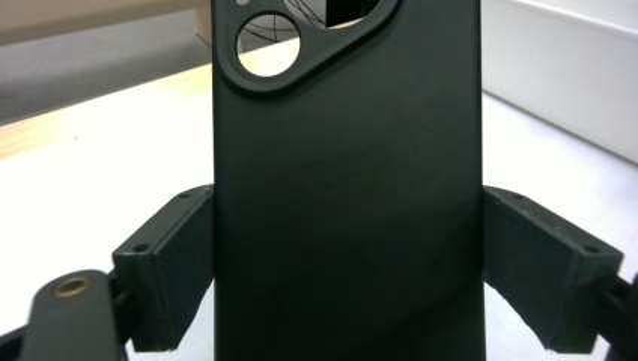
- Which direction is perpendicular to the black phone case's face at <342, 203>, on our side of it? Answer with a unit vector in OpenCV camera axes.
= (-0.01, 0.04, -1.00)
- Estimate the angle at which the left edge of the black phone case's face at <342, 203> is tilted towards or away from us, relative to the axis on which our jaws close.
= 1 deg away
